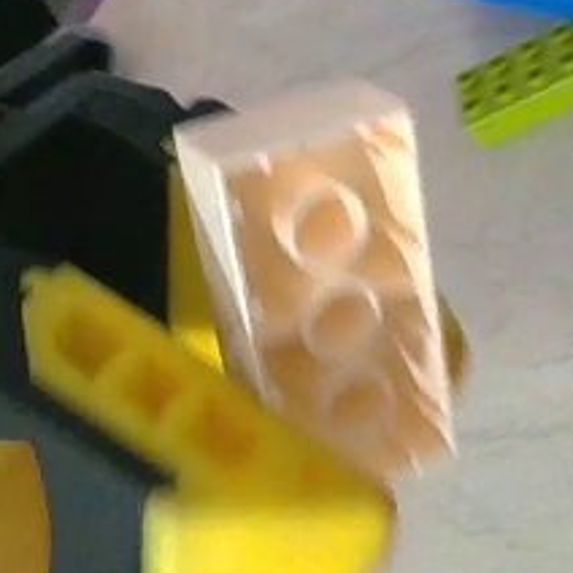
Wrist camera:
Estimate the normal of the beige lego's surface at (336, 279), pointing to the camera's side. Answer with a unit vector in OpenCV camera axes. (0.31, 0.35, -0.88)
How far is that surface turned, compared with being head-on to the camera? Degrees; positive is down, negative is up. 21
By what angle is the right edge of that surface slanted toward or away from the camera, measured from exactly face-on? 22° away
